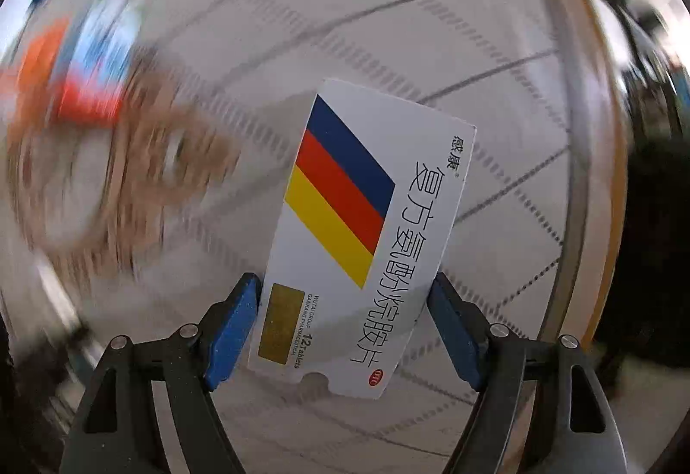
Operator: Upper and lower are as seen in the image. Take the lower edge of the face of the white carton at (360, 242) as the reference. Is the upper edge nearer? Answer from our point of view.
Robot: Yes
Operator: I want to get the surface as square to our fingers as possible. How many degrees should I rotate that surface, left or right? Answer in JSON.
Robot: {"turn": "right", "degrees": 1}
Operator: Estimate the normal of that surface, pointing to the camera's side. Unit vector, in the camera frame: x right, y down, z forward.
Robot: (-0.01, 0.19, -0.98)
